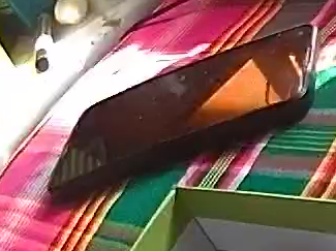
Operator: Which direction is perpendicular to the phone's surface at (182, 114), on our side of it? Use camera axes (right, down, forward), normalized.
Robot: [-0.49, -0.75, -0.45]
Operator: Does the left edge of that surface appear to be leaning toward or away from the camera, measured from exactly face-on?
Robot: Away
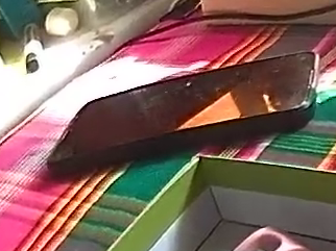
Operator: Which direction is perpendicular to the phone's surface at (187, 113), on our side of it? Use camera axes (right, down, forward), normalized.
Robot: [-0.33, -0.84, -0.43]
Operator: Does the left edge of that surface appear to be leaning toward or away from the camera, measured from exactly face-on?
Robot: Away
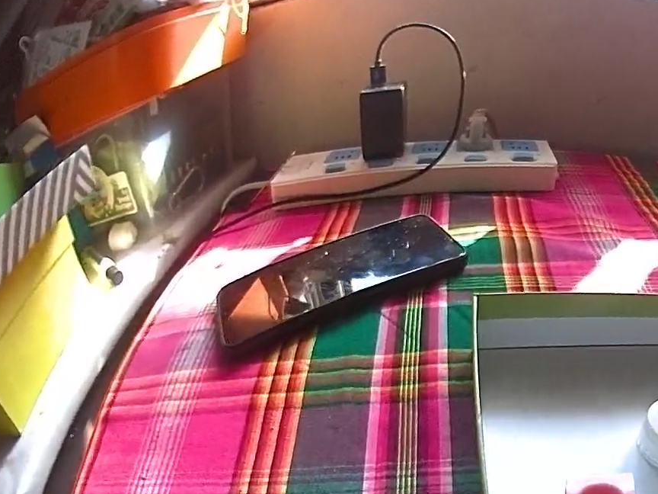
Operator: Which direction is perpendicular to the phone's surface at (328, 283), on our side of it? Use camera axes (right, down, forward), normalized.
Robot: [-0.20, -0.86, -0.47]
